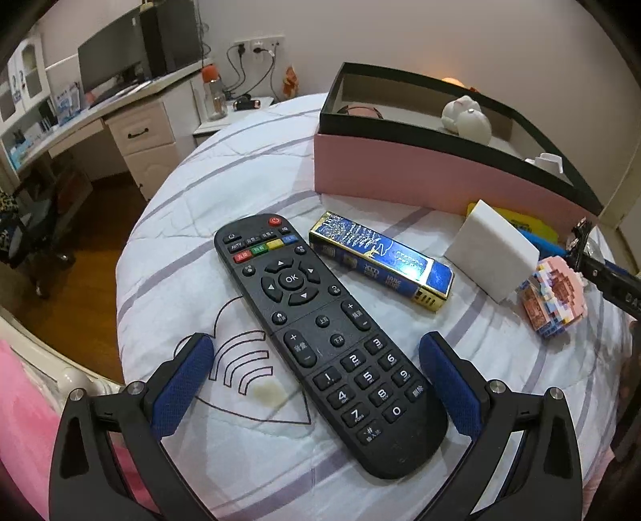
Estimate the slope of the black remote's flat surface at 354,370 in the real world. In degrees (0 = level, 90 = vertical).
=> 5 degrees
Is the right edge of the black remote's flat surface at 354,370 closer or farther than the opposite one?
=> Farther
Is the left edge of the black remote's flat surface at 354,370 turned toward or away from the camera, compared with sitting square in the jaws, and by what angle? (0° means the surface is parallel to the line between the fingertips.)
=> Toward by 4 degrees
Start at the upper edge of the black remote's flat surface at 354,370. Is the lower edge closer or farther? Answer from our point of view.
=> Closer
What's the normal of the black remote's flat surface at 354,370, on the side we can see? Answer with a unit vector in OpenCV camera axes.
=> x=0.10, y=-0.62, z=-0.78
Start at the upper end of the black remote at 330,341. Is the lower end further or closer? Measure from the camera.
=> Closer
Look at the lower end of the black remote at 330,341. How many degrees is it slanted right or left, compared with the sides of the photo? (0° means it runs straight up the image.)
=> Right by 36 degrees
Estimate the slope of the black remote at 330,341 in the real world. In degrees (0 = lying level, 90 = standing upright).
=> 0 degrees
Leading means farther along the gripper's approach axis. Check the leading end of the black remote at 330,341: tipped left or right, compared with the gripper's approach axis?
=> Left
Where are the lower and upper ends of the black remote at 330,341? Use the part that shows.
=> 423,463 and 243,212
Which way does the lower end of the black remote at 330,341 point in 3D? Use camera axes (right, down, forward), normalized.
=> x=0.55, y=0.68, z=-0.48
